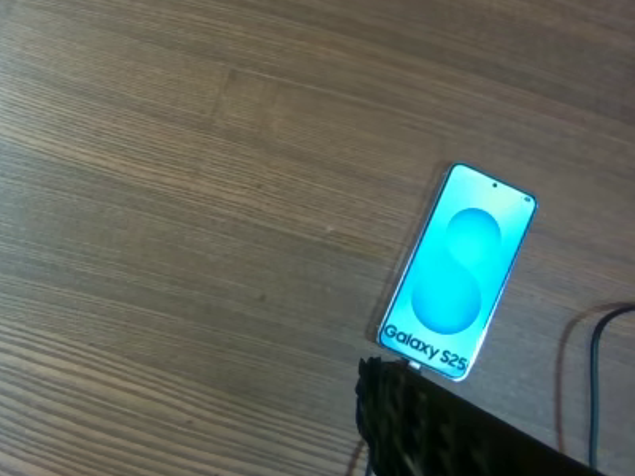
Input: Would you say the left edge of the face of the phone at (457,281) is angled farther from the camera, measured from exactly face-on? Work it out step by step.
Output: Normal (right, down, forward): (0.34, 0.01, -0.94)
Result: Nope
